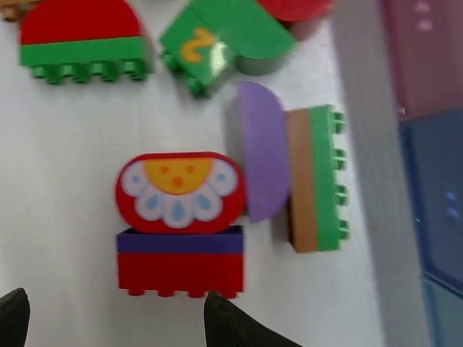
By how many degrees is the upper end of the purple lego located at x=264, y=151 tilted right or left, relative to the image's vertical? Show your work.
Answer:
Ends: upper x=257, y=79; lower x=271, y=220
Result: 6° left.
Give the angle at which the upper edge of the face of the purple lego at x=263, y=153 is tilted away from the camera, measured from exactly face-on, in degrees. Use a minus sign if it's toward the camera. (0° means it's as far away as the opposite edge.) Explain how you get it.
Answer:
Normal (right, down, forward): (0.00, 0.00, -1.00)
Result: 2
